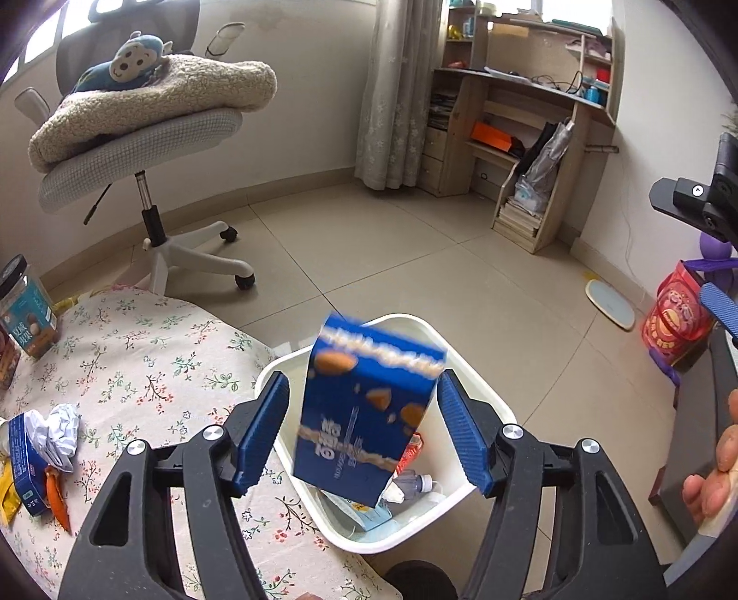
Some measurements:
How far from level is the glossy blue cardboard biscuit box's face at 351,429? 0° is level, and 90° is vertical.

58 deg

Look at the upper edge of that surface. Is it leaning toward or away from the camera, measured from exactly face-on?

toward

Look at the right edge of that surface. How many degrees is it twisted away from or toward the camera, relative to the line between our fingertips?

13 deg toward

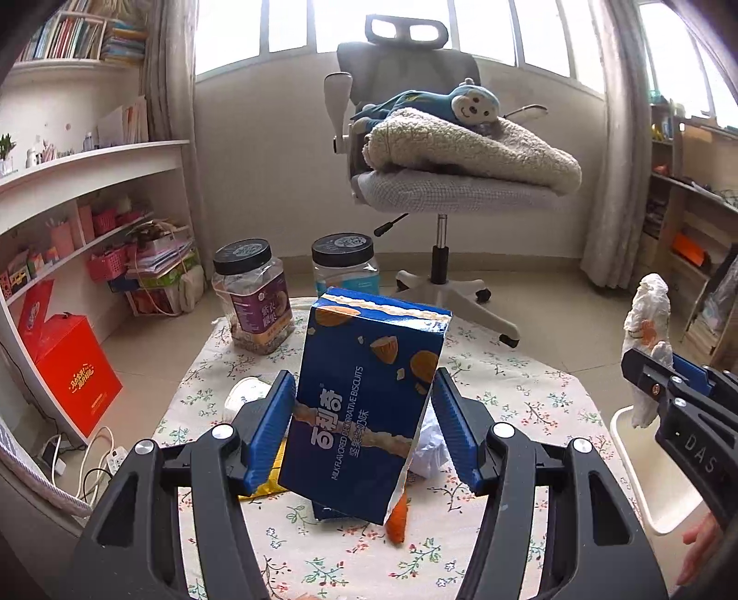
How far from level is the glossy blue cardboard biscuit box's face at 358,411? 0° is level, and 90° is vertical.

57 deg

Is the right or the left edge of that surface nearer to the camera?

right

